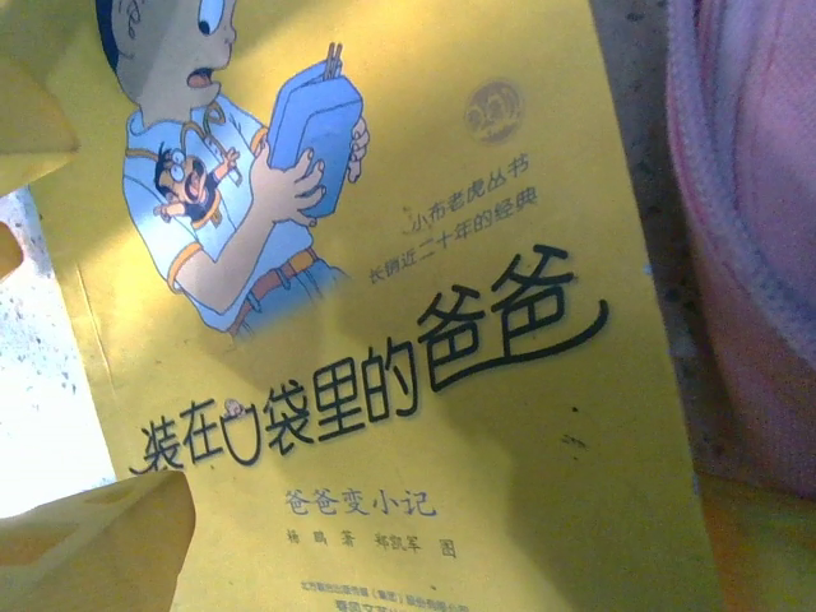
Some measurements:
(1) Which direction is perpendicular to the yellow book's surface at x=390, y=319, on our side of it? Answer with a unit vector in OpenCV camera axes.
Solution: x=-0.46, y=0.12, z=-0.88
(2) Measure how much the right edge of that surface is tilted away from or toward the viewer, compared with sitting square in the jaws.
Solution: toward by 27°
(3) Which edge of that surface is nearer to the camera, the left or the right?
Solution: right
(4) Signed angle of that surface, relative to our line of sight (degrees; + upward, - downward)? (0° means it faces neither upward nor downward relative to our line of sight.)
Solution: -10
